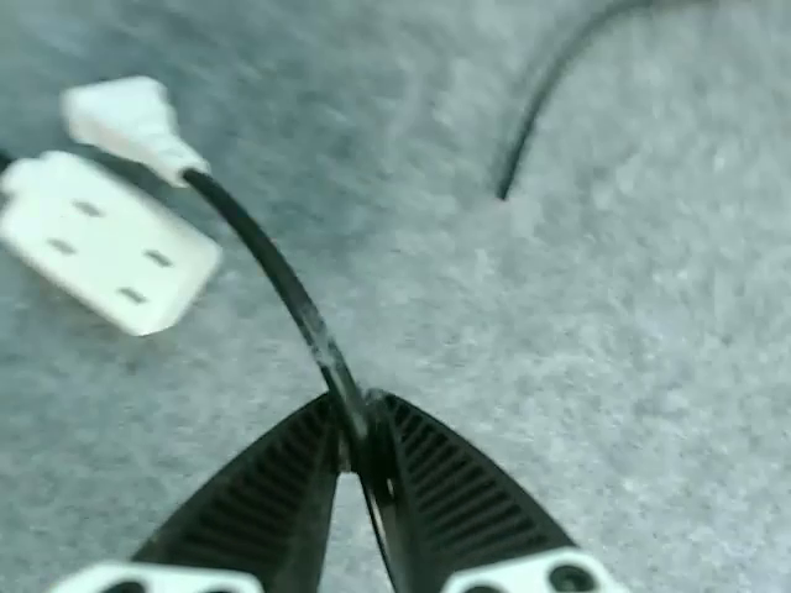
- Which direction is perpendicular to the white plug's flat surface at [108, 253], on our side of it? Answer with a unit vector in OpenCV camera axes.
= [0.09, -0.01, -1.00]
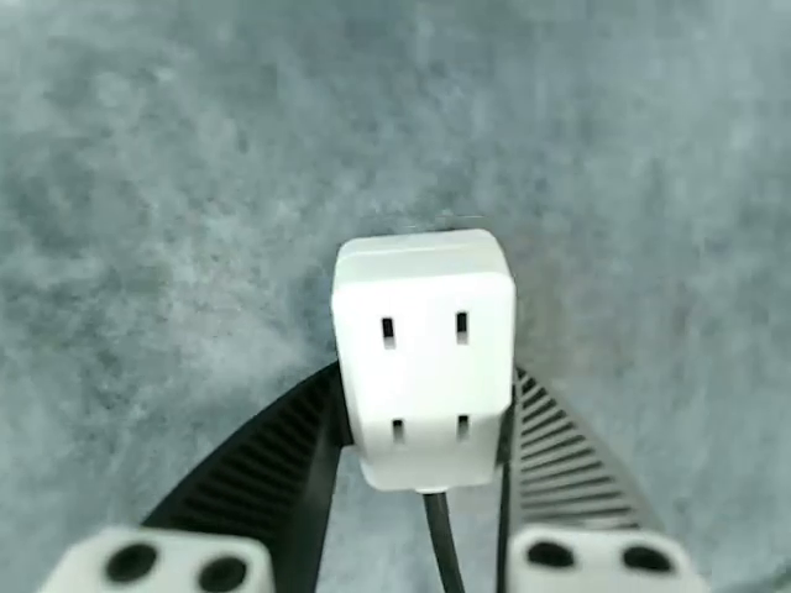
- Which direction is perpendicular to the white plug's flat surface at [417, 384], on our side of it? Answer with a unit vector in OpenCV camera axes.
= [-0.02, 0.51, -0.86]
